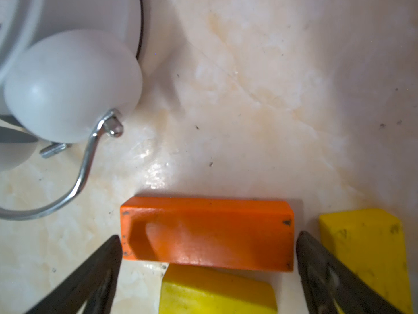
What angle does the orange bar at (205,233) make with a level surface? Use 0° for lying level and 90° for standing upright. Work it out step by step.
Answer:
Ends: right (296,242); left (116,225)
Axis, left to right (right, down, forward): x=0.99, y=0.04, z=-0.10
Up: x=-0.13, y=0.14, z=-0.98
Result: 2 deg
